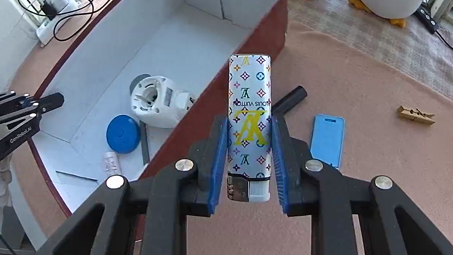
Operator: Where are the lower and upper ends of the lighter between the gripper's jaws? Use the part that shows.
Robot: (249, 202) and (248, 54)
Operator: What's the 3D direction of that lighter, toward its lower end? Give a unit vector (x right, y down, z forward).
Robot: x=-0.01, y=1.00, z=-0.06
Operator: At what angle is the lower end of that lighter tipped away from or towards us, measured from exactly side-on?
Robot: towards by 3 degrees
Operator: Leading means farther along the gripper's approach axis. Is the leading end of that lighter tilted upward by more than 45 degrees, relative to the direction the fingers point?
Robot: yes
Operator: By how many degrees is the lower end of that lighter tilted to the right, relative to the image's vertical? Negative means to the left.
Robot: 0
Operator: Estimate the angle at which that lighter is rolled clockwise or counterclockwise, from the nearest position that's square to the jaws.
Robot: 0 degrees
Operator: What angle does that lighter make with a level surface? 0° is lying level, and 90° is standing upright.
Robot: 12 degrees
